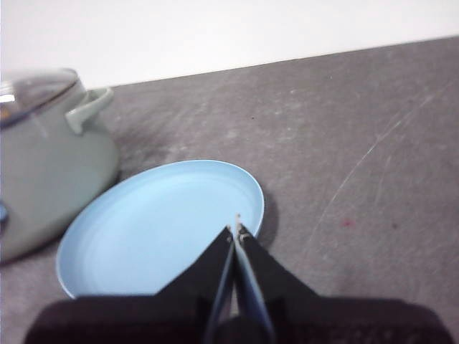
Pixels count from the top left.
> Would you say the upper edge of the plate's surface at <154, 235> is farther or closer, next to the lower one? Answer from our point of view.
farther
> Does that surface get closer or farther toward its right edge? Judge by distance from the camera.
closer
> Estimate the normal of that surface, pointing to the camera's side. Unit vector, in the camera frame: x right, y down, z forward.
[-0.20, -0.82, -0.54]
